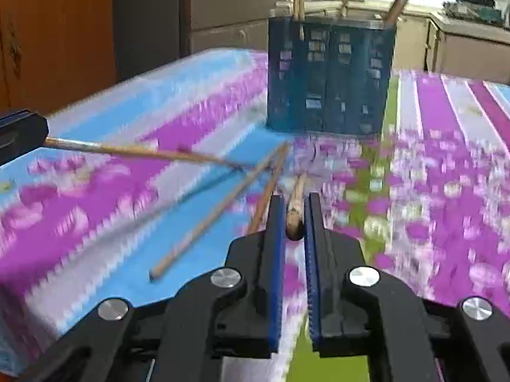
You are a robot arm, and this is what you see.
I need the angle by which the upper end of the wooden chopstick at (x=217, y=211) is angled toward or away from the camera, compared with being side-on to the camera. 47 deg away
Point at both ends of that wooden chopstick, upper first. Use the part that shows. (x=285, y=142) and (x=150, y=279)
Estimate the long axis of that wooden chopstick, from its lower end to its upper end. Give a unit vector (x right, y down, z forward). [0.43, -0.48, 0.76]
